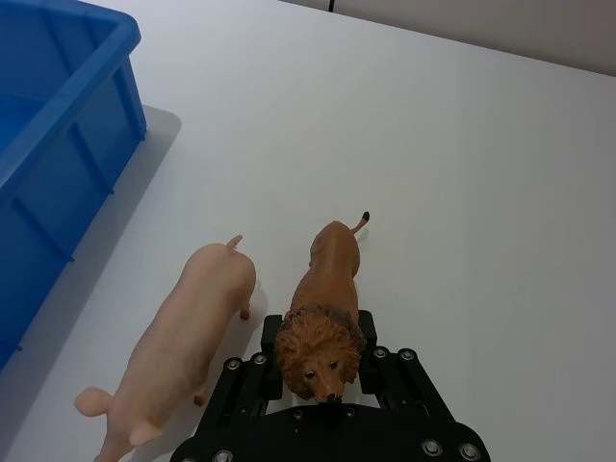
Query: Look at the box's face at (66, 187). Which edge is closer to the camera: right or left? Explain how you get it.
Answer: Normal (right, down, forward): (0.97, 0.24, 0.08)
Result: The left edge
